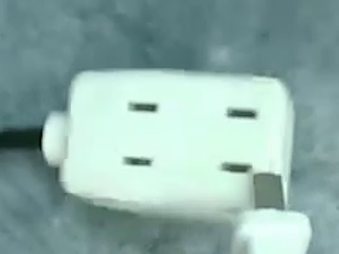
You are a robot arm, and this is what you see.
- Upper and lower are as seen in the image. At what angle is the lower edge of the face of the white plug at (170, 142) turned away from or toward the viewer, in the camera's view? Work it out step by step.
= Normal (right, down, forward): x=-0.23, y=-0.09, z=-0.97
Result: toward by 4°
